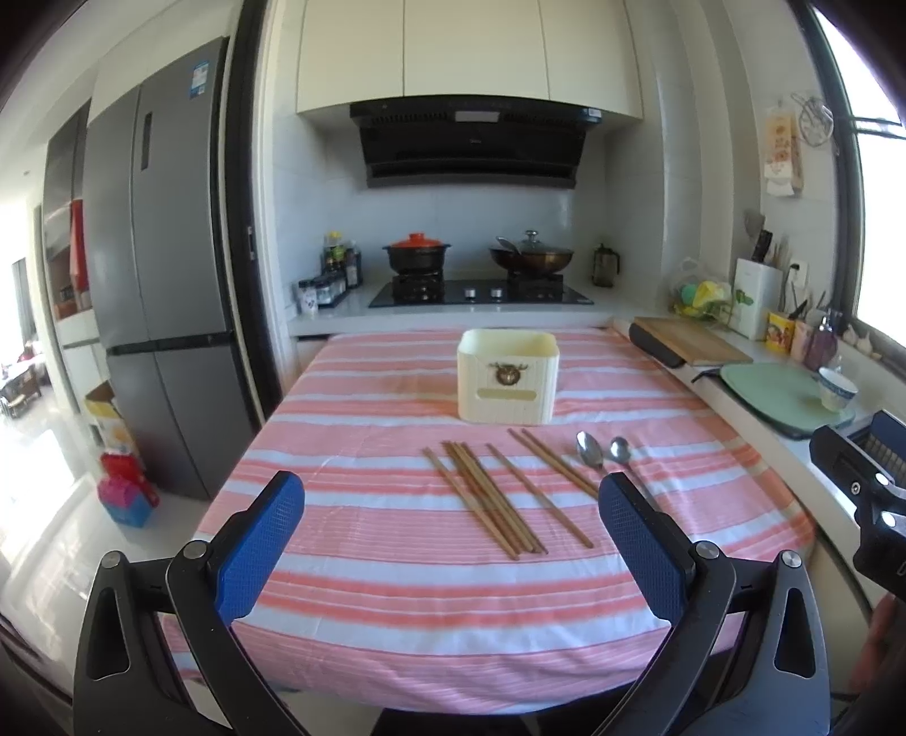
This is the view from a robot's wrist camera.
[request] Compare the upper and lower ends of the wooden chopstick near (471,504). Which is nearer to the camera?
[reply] The lower end.
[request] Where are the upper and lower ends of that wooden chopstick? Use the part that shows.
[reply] (425,448) and (518,558)
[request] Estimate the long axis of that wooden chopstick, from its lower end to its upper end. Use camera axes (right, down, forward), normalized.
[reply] [-0.47, -0.34, 0.82]
